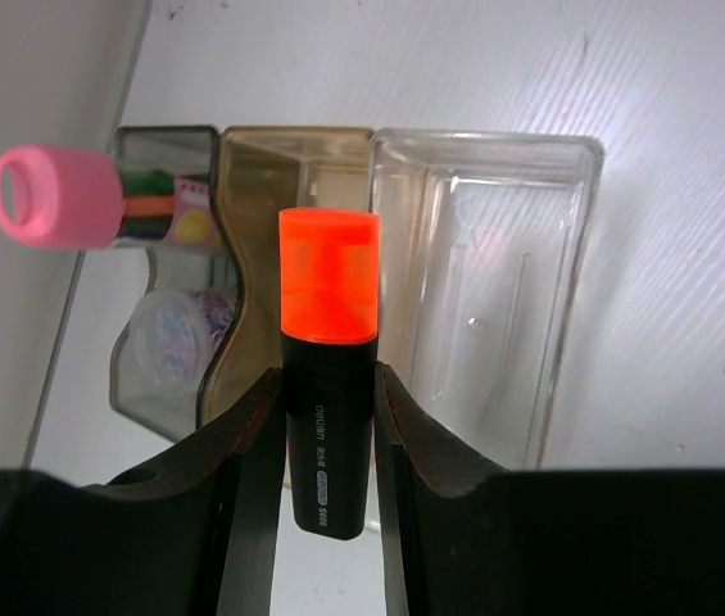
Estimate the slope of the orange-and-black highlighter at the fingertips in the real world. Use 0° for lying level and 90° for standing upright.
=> 12°
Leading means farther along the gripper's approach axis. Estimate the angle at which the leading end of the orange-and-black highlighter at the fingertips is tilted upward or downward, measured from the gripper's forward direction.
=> upward by 61°
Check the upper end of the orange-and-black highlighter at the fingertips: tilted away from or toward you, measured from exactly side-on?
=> toward me
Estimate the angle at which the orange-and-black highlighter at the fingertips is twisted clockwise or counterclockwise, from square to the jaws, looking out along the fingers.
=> clockwise by 2°
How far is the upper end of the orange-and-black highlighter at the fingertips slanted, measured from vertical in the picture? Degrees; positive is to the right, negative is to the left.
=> 0
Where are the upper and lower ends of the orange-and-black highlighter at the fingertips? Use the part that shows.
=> x=330, y=208 and x=332, y=540
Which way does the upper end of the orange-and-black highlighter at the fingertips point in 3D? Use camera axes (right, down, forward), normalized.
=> (0.02, -0.93, -0.36)
